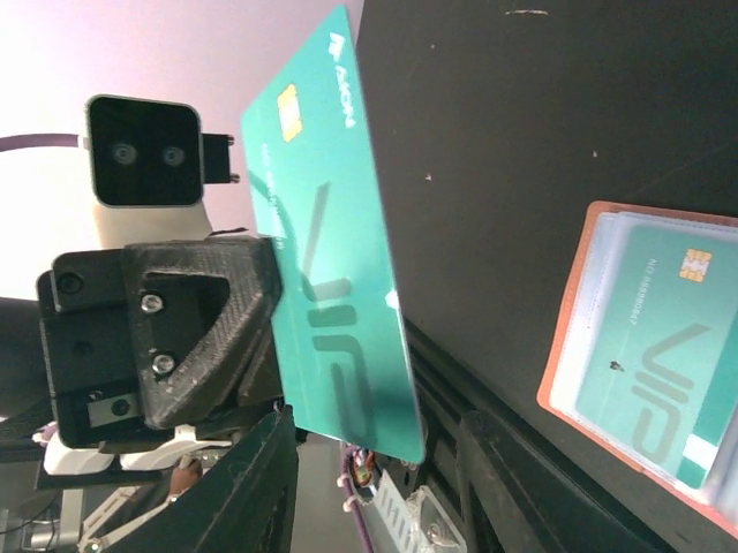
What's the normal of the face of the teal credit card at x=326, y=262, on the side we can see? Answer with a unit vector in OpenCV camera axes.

(-0.77, 0.14, -0.62)

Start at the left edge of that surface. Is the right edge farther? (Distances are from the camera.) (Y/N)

N

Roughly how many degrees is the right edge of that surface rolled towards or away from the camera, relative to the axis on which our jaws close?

towards by 50 degrees

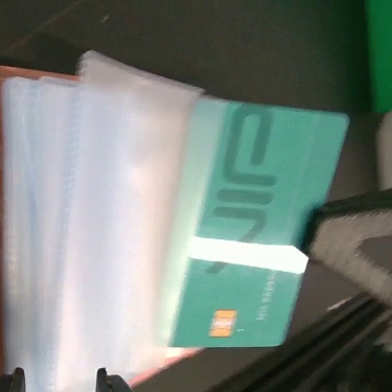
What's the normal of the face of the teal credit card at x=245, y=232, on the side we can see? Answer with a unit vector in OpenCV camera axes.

(0.44, 0.20, -0.88)

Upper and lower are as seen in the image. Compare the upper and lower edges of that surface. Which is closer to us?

upper

